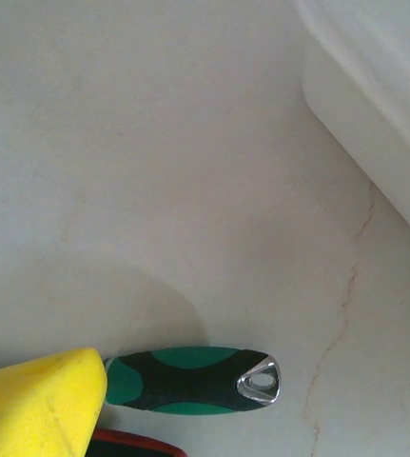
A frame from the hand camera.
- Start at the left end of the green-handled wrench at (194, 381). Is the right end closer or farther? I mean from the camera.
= Closer.
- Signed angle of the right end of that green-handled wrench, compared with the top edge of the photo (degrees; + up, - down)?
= 1
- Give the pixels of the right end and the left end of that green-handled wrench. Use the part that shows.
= (279, 379) and (102, 382)
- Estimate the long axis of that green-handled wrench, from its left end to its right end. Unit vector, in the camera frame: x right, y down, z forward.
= [0.99, 0.00, -0.16]
